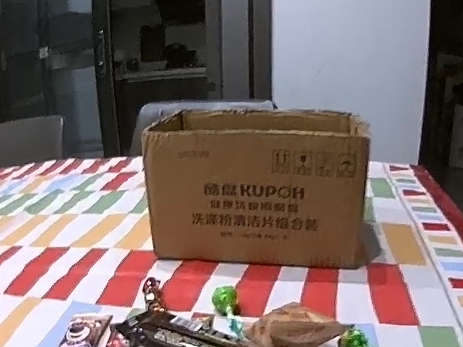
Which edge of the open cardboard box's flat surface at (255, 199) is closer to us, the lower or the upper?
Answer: the upper edge
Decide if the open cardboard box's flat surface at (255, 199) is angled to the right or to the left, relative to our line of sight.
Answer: to the left
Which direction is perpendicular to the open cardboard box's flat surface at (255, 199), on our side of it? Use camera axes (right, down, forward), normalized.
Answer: (-0.19, 0.33, -0.92)
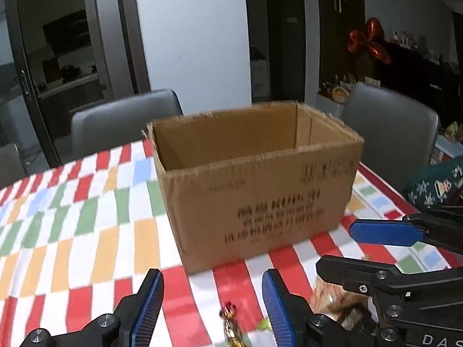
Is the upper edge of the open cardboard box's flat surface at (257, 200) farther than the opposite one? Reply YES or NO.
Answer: NO
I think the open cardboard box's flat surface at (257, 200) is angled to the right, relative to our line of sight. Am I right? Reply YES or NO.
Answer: YES
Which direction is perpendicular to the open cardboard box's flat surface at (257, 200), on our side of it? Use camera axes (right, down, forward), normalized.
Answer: (0.32, 0.52, -0.79)
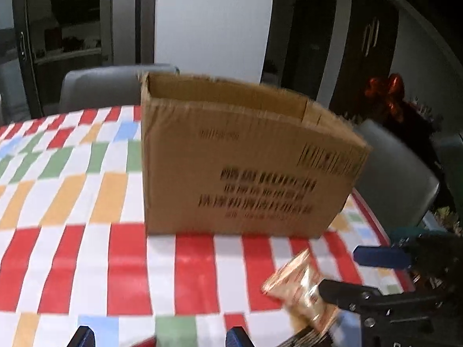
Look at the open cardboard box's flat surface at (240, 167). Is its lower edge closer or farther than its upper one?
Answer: farther
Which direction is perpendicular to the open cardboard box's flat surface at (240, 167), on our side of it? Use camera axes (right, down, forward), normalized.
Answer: (0.22, 0.58, -0.79)
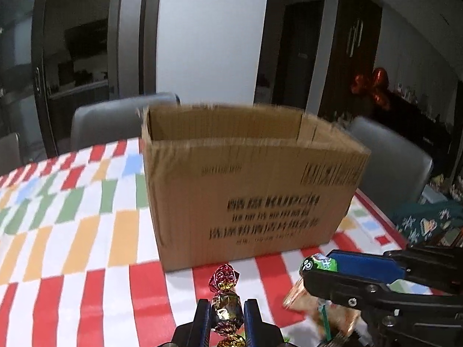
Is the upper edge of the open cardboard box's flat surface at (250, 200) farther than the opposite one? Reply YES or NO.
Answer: NO
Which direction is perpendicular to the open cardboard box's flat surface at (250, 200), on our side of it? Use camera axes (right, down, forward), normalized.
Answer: (0.28, 0.50, -0.82)
